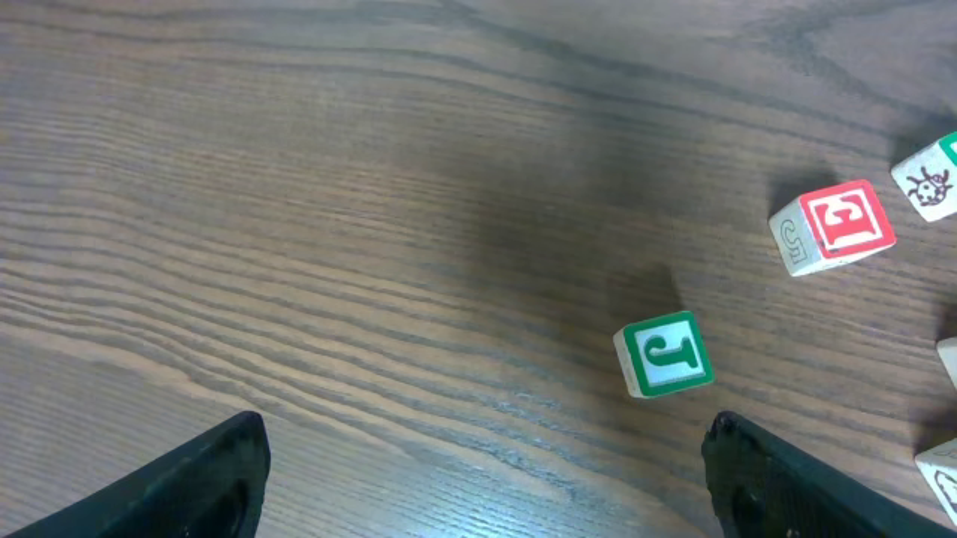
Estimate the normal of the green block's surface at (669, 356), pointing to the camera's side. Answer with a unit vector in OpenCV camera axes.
[-0.15, -0.23, -0.96]
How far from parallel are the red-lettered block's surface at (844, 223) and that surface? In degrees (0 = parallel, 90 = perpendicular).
0 deg
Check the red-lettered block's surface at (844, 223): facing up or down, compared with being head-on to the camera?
up
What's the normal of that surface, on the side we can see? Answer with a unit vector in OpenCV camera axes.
[-0.15, -0.23, -0.96]
